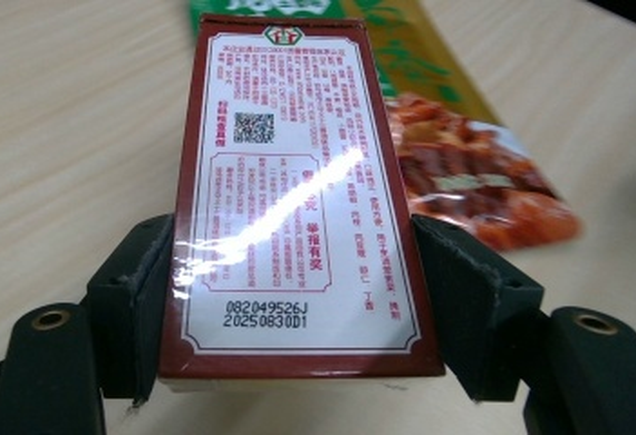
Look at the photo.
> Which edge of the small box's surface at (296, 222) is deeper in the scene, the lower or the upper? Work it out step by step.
Normal (right, down, forward): x=0.19, y=-0.51, z=-0.84
Result: the upper edge
